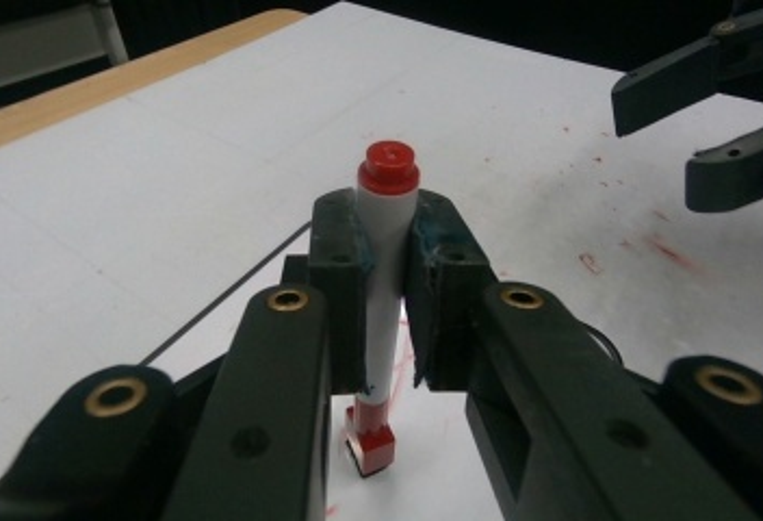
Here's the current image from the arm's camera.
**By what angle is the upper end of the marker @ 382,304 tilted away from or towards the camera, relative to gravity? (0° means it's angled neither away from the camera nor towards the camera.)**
13 degrees away

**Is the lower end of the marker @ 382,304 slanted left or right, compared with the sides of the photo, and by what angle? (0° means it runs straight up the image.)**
4 degrees left

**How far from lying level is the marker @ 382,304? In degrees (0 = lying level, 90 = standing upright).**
77 degrees

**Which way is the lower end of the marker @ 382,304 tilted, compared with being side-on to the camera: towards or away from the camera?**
Away

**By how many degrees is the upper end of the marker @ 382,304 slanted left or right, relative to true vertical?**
1 degree left

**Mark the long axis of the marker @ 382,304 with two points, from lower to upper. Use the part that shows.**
371,477 and 392,141

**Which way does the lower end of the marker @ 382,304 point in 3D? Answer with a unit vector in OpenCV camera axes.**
(-0.05, 0.85, 0.52)

